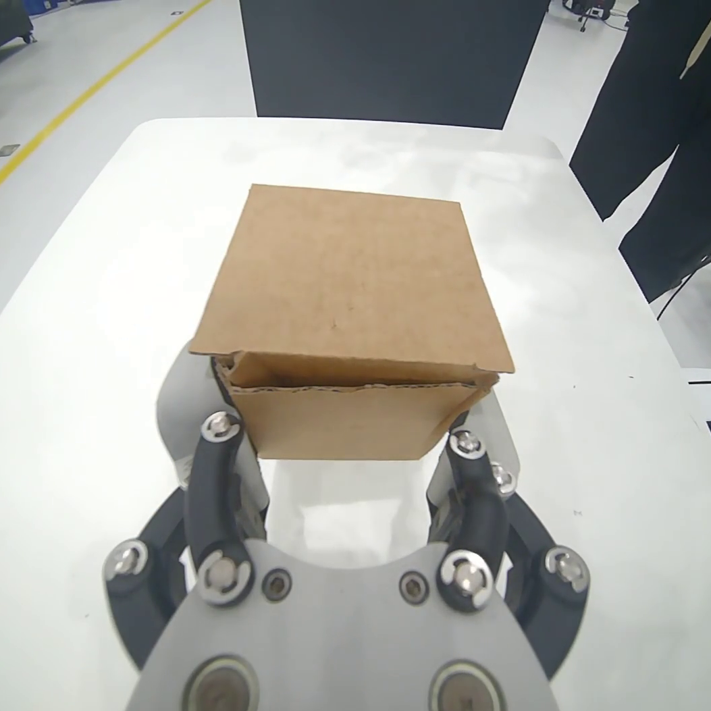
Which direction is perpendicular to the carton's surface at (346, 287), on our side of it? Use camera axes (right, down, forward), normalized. (0.10, -0.55, -0.83)
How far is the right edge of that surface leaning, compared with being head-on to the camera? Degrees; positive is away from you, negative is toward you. 6
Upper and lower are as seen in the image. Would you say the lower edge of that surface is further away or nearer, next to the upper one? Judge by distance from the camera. nearer
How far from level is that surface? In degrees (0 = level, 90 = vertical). 4°
